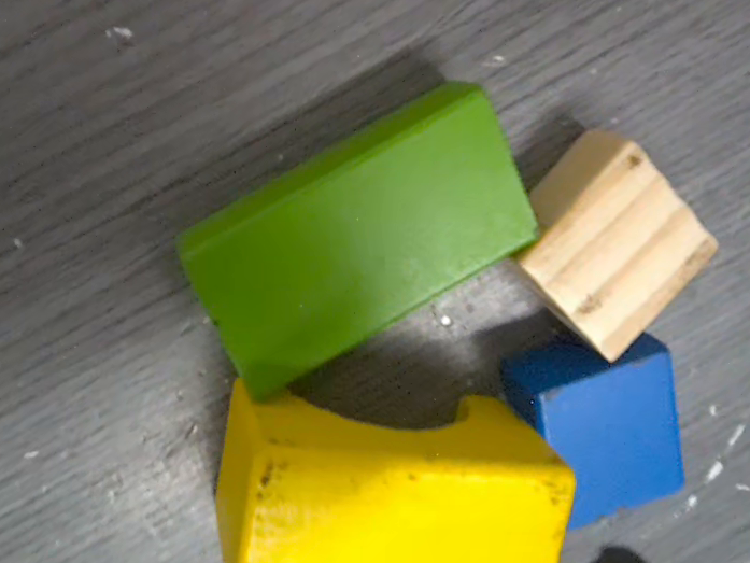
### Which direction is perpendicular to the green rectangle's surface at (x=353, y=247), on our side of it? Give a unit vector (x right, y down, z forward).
x=0.31, y=0.32, z=-0.89

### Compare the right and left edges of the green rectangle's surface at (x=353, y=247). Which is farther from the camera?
Right.

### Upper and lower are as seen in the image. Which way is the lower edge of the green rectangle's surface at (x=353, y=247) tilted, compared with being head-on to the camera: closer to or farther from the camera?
Farther.

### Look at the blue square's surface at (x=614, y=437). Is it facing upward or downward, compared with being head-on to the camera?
Down.

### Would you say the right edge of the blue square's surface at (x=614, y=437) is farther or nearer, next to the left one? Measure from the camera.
Farther.

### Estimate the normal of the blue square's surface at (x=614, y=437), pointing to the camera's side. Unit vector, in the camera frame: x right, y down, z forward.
x=0.25, y=0.31, z=-0.92

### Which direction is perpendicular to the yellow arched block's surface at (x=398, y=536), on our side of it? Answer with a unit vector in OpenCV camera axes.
x=0.32, y=0.30, z=-0.90

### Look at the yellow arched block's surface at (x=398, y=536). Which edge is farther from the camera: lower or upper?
Lower.

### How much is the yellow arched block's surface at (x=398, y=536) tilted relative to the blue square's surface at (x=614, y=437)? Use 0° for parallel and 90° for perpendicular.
4 degrees.

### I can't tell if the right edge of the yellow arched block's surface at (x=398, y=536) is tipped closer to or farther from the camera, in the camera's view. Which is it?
Farther.

